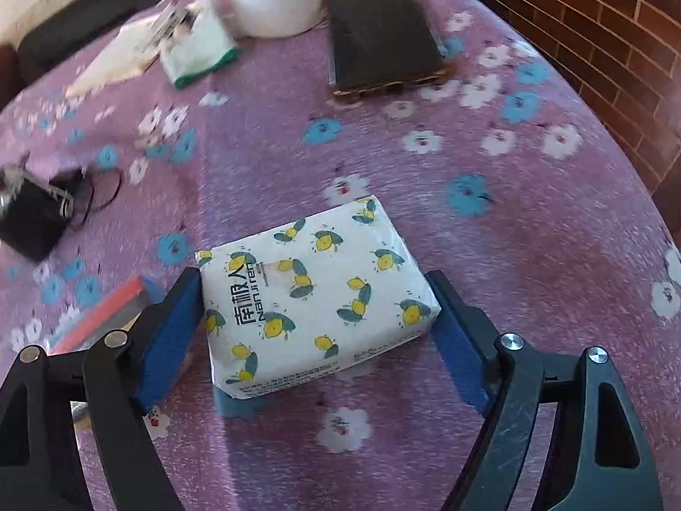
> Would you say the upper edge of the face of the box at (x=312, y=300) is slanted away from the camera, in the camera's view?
yes
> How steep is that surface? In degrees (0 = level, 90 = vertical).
6°
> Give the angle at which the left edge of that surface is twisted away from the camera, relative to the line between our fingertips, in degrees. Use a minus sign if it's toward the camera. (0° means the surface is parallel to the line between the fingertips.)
7
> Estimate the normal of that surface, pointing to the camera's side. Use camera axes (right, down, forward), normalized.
[-0.05, -0.46, -0.89]
